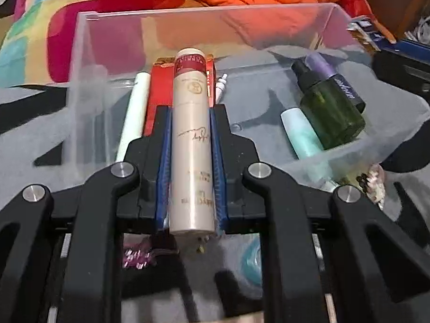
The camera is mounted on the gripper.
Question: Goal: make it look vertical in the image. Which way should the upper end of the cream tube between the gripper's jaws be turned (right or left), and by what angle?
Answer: Turn it left by 1 degree

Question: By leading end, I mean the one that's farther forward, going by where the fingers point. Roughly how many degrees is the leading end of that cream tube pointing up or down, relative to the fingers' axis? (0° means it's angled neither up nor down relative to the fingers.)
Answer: Up by 20 degrees

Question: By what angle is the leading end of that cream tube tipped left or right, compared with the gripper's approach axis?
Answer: Right by 1 degree

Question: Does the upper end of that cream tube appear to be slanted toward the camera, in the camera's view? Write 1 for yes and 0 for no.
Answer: 0

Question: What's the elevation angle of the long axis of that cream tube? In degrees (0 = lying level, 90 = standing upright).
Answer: 1 degree

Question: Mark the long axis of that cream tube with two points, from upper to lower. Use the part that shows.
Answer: (192, 48) and (189, 236)

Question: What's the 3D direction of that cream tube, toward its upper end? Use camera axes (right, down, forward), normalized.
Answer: [-0.04, -0.86, 0.51]

